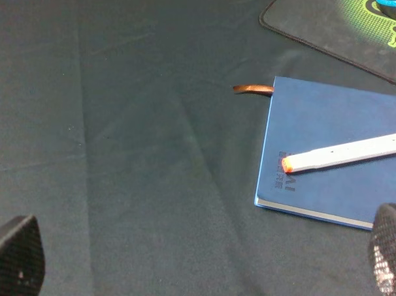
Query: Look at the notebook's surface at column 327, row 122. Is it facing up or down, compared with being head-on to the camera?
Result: Up.
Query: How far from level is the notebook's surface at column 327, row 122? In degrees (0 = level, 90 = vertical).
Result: 1 degree.
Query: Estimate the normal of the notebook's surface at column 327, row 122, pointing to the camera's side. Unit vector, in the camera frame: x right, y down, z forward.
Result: [0.03, -0.51, -0.86]
